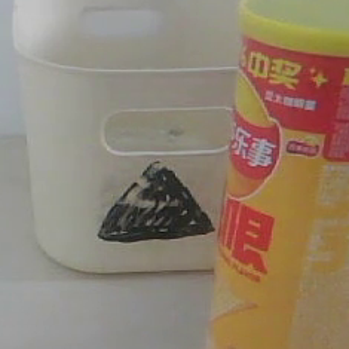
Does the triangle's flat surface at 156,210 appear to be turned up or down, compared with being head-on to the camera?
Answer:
Down
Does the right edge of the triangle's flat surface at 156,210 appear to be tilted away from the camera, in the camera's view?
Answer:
Yes
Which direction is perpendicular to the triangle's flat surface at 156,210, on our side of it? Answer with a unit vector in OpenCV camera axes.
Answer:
(0.15, 0.52, -0.84)
